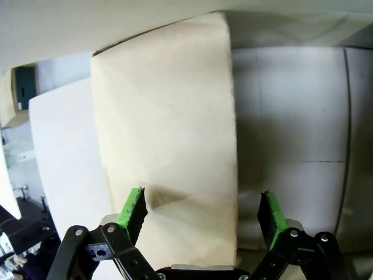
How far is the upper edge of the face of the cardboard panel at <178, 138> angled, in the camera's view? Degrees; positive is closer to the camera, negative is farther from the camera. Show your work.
Normal (right, down, forward): [-0.45, 0.21, -0.87]
Result: 13
